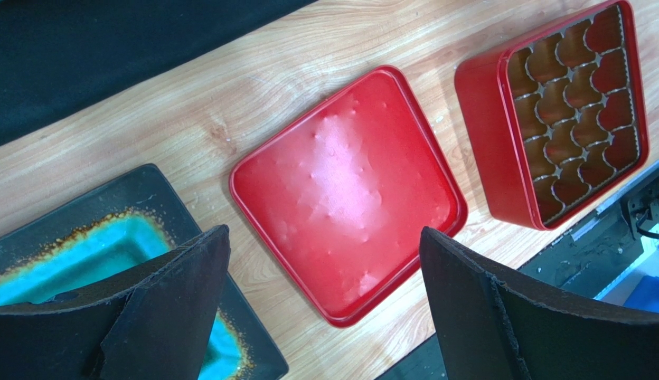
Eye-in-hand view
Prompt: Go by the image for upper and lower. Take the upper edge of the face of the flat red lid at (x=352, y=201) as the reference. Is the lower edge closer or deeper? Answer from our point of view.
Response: deeper

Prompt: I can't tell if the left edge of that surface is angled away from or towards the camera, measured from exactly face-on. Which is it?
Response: towards

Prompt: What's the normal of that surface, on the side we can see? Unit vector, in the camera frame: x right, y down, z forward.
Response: (0.38, 0.13, -0.92)

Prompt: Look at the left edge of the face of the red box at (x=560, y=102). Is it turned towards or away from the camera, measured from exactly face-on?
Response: towards

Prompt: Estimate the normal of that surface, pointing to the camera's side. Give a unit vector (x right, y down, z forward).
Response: (0.30, 0.12, -0.95)

